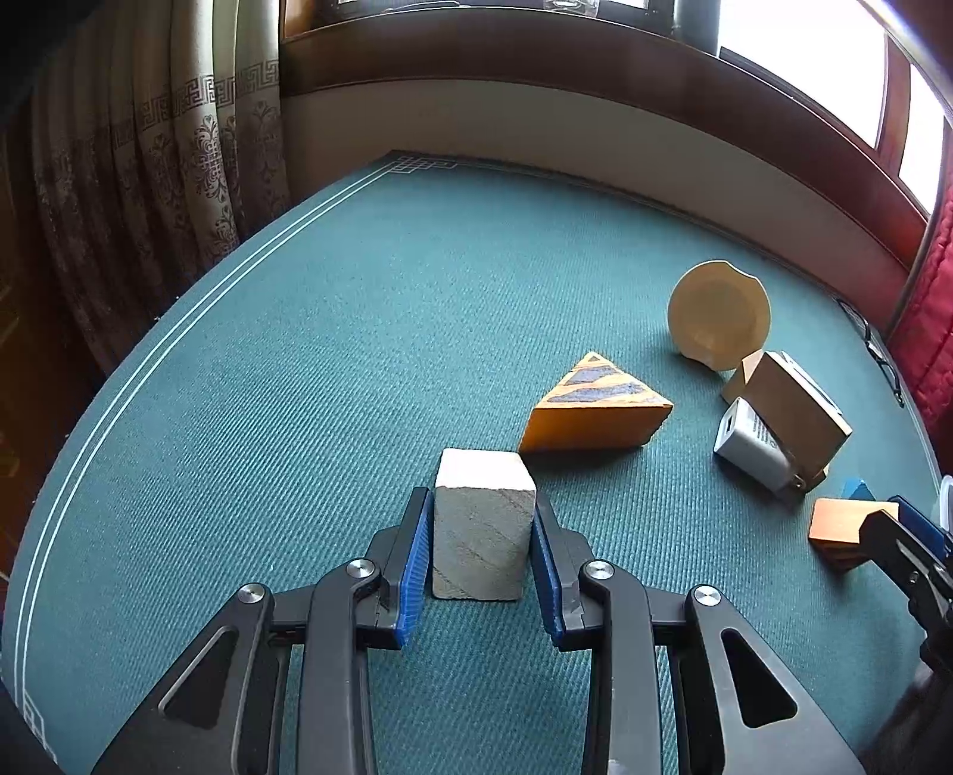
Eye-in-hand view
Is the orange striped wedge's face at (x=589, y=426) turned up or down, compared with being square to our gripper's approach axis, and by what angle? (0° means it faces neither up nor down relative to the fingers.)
Down by 35°
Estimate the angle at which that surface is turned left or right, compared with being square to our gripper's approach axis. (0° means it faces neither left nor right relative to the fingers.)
Right by 4°
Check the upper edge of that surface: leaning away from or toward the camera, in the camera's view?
Toward
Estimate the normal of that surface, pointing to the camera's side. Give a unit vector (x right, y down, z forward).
x=0.07, y=0.74, z=-0.66
